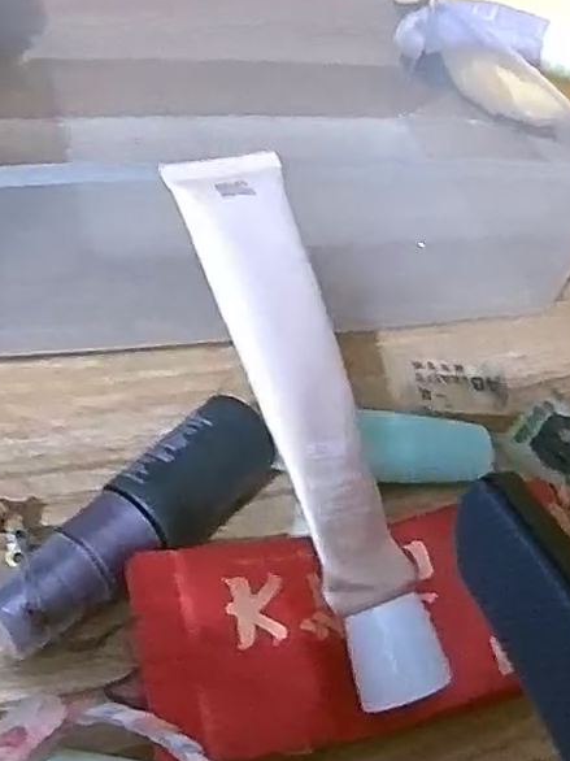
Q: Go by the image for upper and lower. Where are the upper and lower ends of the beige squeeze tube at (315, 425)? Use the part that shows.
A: (215, 146) and (404, 705)
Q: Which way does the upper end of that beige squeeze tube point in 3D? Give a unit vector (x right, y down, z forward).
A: (-0.31, -0.90, 0.29)
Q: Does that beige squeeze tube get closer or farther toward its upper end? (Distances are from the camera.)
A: farther
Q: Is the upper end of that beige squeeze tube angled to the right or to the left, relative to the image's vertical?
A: left
